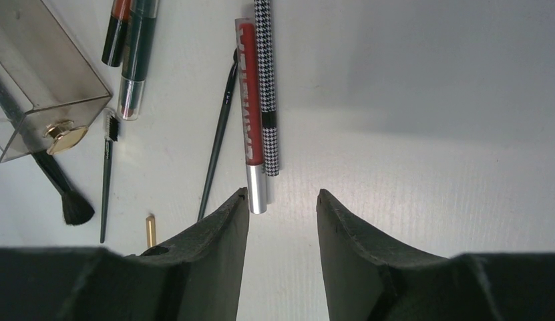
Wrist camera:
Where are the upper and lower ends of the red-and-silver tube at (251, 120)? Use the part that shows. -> (244, 18) and (258, 213)
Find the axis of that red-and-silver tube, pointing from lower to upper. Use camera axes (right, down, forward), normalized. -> [-0.04, -0.94, -0.35]
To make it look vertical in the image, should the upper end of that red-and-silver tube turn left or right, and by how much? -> turn it 4 degrees right
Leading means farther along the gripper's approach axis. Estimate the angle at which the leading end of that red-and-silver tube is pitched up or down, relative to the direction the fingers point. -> 59 degrees up
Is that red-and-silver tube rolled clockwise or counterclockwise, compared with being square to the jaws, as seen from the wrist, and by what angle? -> 2 degrees counterclockwise
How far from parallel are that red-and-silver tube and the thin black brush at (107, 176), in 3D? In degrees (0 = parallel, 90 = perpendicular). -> 27 degrees
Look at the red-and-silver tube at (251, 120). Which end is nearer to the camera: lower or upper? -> upper
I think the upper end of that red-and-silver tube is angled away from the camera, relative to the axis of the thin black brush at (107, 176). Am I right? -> yes
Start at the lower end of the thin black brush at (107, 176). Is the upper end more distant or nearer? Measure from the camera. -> nearer
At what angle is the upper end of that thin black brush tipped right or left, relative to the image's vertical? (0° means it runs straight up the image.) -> 5 degrees right
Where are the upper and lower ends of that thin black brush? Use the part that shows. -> (112, 112) and (102, 243)
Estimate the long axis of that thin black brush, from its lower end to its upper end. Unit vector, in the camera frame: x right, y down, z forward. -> [0.36, -0.78, -0.51]
